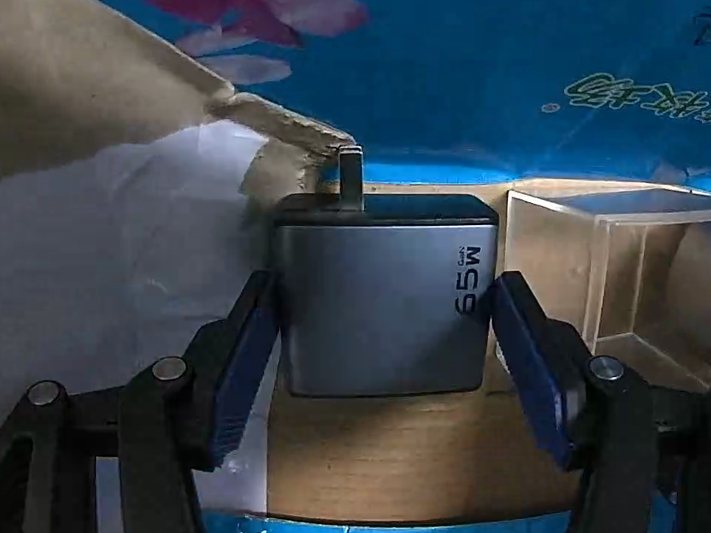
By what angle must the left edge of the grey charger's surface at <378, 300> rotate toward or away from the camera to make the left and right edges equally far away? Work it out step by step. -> Normal (right, down, forward): (0.02, 0.31, -0.95)
Result: Turn it 4° away from the camera
